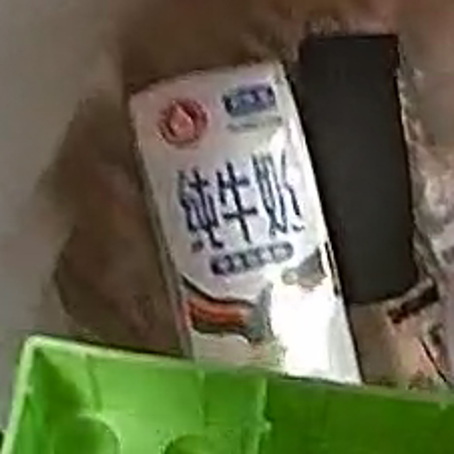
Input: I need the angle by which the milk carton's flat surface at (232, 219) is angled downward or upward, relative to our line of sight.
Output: 2° upward.
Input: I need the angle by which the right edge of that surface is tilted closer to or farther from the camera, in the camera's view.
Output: 3° farther from the camera.
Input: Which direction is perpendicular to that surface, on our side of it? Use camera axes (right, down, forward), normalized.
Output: x=0.04, y=-0.03, z=-1.00
